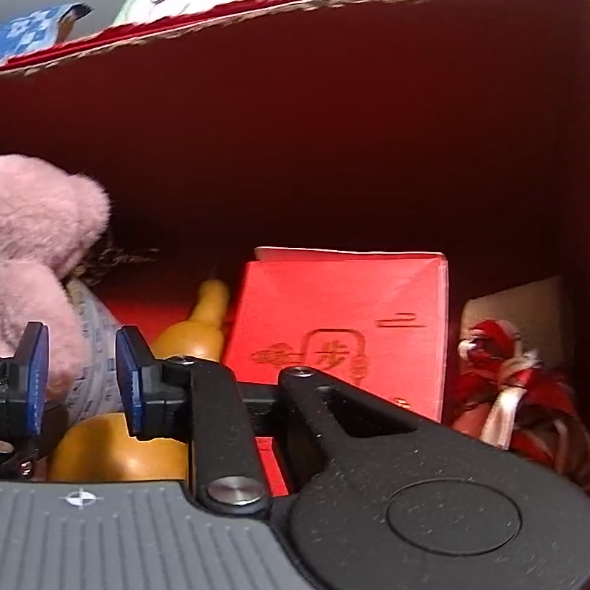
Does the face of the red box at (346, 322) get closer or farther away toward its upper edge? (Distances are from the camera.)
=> farther away
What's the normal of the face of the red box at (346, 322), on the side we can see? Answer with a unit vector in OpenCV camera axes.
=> (-0.21, -0.51, -0.84)
